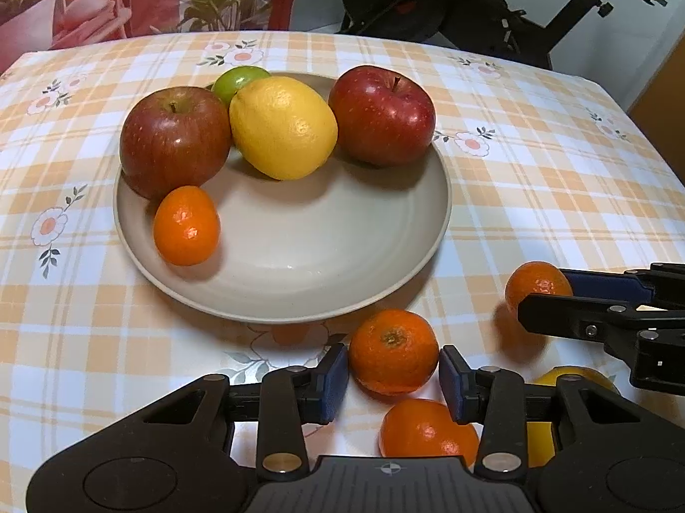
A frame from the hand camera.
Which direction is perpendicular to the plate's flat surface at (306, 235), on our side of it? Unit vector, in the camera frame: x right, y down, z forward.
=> [0.13, -0.51, -0.85]
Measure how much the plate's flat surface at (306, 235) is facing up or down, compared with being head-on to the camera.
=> 34° up
